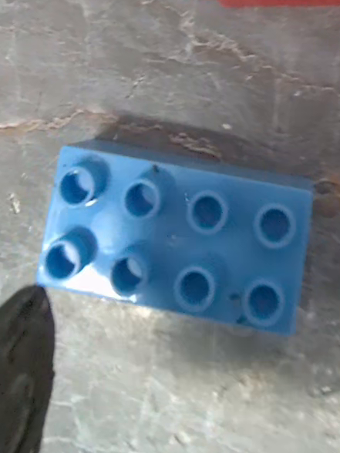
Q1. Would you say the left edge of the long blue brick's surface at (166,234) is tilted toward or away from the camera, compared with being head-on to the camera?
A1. away

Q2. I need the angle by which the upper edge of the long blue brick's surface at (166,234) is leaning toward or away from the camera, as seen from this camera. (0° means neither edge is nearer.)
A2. toward by 10 deg

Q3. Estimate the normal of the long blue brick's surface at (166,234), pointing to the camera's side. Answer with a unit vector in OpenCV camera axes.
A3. [-0.24, 0.15, -0.96]

